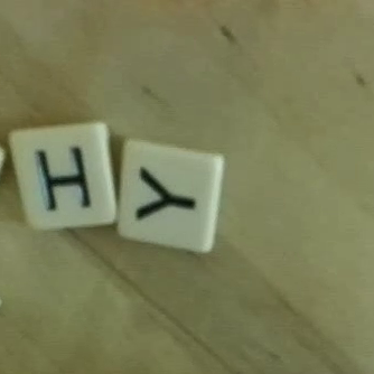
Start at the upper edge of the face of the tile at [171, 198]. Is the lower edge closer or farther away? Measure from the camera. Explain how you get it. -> Normal (right, down, forward): x=-0.21, y=0.13, z=-0.97
Result: Farther away.
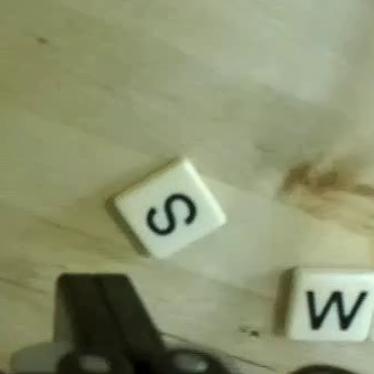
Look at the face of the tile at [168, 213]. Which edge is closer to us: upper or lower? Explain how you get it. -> Normal (right, down, forward): x=0.16, y=0.42, z=-0.89
Result: Upper.
